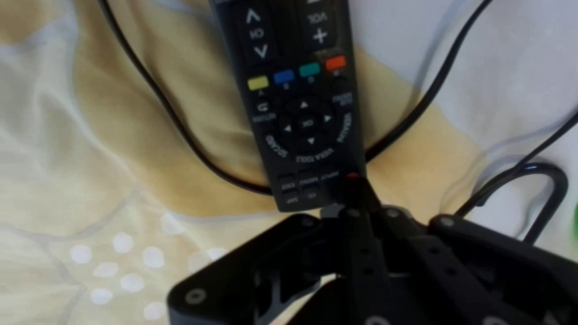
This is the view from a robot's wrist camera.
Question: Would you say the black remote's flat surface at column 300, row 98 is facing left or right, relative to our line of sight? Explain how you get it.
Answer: Normal (right, down, forward): x=0.13, y=0.53, z=-0.84
Result: right

